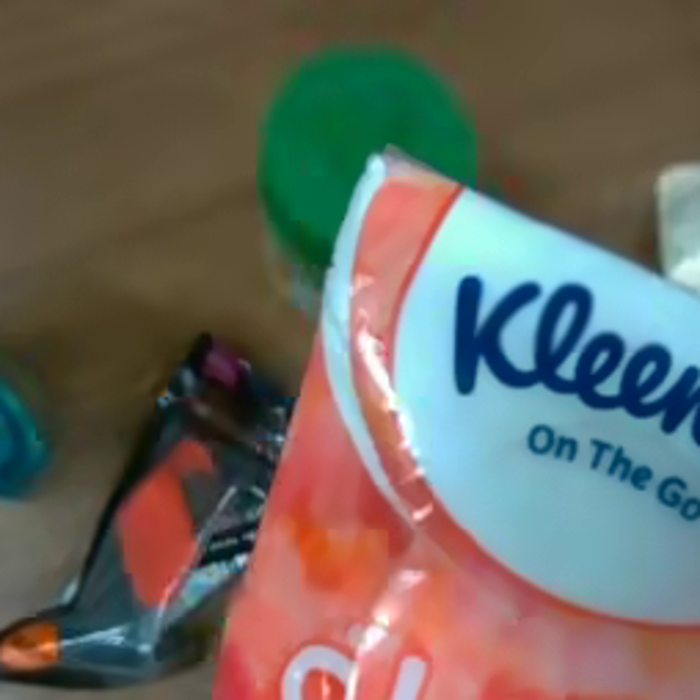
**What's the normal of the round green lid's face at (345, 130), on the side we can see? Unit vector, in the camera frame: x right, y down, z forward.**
x=0.05, y=-0.27, z=-0.96

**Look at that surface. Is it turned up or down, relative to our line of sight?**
Up

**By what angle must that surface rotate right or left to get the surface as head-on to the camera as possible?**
Turn it 3 deg left

